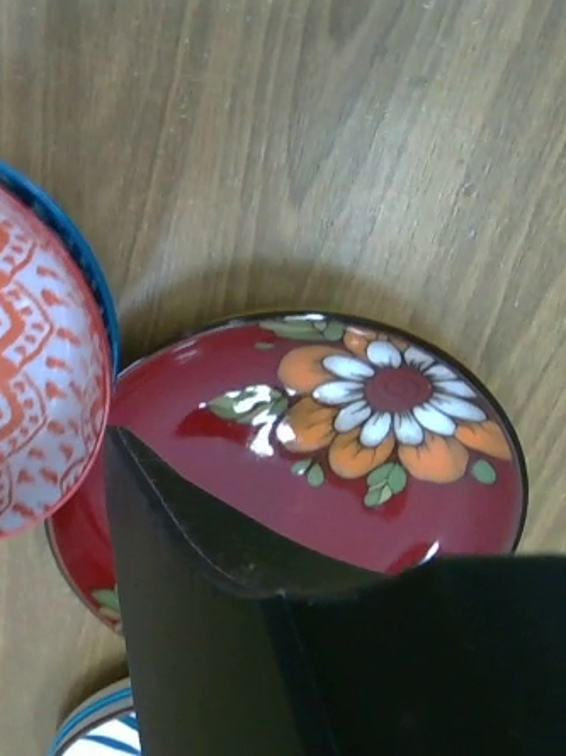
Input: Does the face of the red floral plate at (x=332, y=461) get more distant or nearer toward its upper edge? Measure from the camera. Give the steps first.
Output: Normal (right, down, forward): [0.13, 0.48, -0.87]
Result: Nearer
